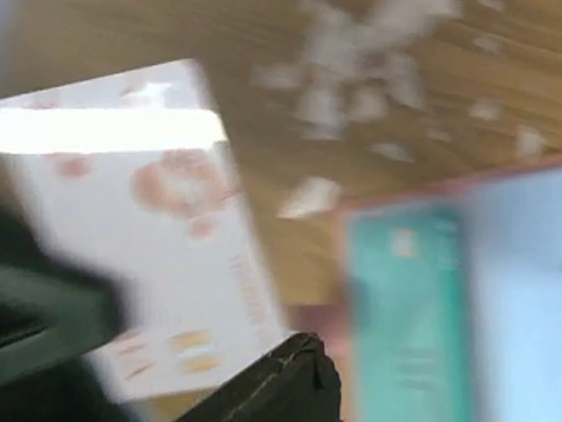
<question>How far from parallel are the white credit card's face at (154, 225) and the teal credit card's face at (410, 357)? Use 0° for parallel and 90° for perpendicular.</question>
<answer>36 degrees</answer>
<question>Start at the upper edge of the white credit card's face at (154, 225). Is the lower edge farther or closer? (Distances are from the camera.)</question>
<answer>Farther</answer>
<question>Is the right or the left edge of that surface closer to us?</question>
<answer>Right</answer>
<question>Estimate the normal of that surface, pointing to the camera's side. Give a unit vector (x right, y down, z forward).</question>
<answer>[-0.42, 0.35, -0.84]</answer>
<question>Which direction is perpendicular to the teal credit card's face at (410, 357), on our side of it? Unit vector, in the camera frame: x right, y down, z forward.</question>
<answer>[-0.82, -0.04, -0.57]</answer>
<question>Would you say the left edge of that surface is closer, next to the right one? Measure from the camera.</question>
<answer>No</answer>
